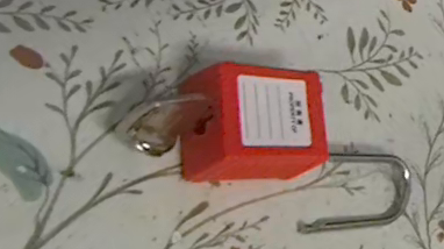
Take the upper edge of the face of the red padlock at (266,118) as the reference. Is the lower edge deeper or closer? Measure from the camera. closer
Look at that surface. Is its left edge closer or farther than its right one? closer
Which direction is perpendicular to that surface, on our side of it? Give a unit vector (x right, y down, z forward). (0.61, -0.32, -0.72)
